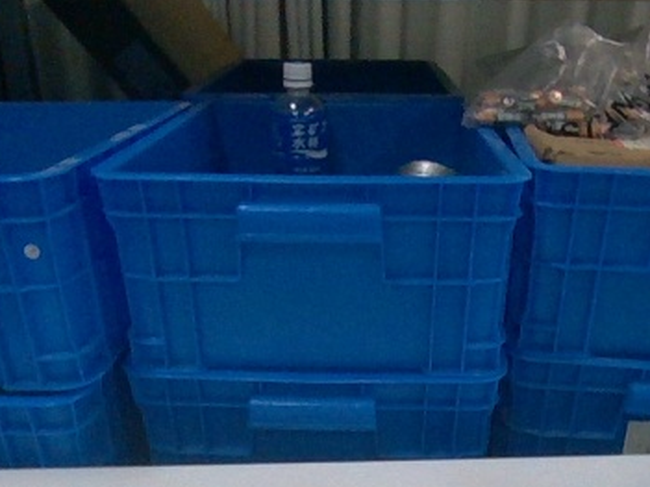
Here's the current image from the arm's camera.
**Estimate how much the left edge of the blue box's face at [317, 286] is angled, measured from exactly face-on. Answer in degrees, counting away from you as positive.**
4

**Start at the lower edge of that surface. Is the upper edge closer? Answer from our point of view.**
Yes

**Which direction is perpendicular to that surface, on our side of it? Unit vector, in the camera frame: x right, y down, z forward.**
x=-0.05, y=0.34, z=-0.94

